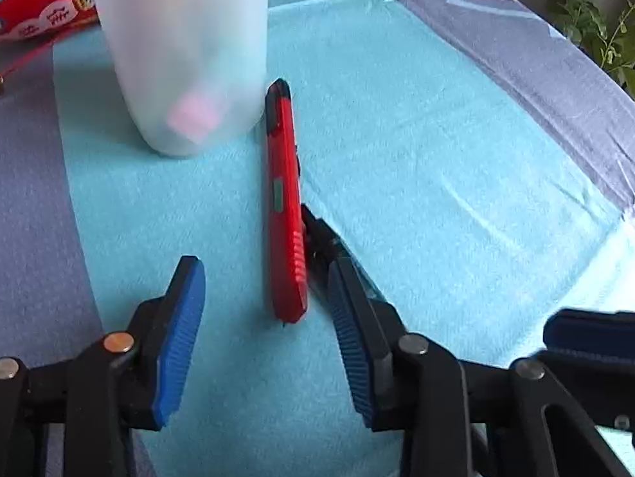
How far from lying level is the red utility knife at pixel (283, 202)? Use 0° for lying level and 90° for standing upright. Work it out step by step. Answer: Ends: upper (277, 79); lower (289, 324)
Axis, lower to upper (right, down, forward): [-0.08, -0.88, 0.46]
Up: [0.11, -0.47, -0.87]
Result: 0 deg
